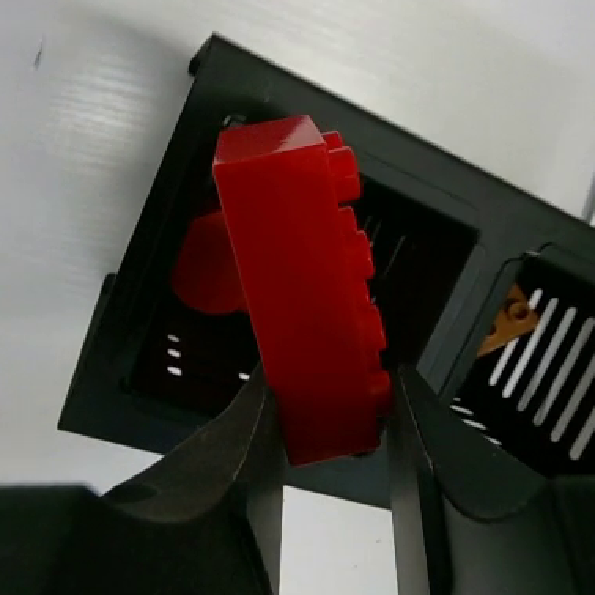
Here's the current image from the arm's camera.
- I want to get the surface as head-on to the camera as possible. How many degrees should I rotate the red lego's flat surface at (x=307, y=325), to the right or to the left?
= turn it 1° left
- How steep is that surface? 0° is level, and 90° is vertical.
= 12°
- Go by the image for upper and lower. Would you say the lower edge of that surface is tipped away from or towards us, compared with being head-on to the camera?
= away
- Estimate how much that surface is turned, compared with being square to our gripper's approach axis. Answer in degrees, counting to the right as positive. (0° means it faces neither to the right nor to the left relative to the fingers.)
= 5
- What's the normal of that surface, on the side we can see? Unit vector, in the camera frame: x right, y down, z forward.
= [0.00, 0.31, -0.95]
